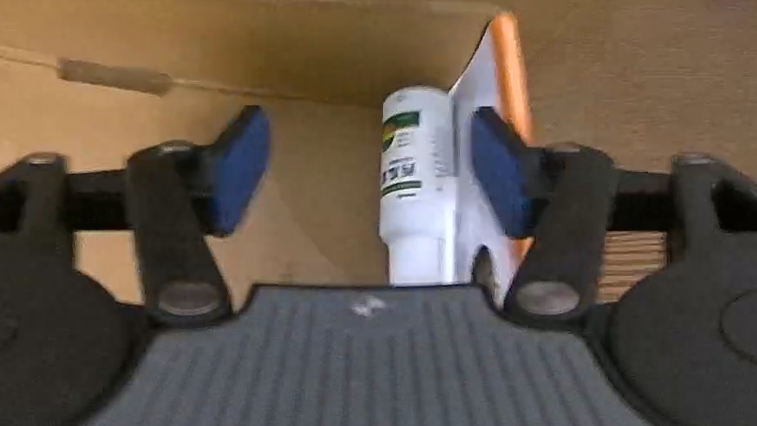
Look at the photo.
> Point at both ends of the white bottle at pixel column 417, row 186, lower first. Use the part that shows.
column 415, row 285 and column 417, row 87
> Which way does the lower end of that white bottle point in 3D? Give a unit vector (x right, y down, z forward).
x=-0.03, y=0.96, z=-0.28
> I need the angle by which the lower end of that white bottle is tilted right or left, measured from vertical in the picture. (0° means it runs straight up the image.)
1 degree left.
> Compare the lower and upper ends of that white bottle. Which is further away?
The upper end.
